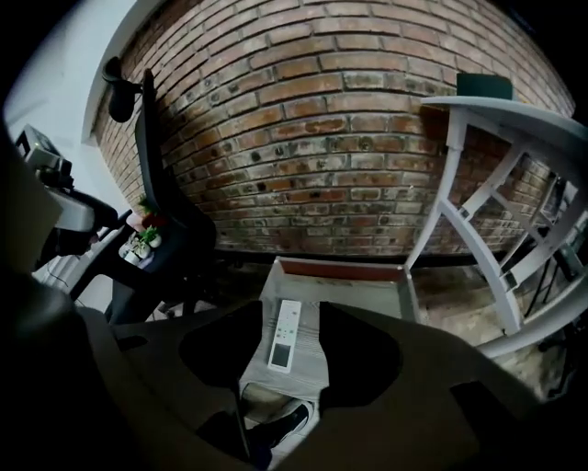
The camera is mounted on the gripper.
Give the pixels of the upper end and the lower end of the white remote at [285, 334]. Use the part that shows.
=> [292, 300] and [277, 372]
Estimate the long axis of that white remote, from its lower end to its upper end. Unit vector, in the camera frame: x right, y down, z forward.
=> [0.18, -0.75, 0.64]
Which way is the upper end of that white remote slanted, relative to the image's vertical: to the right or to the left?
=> Right.
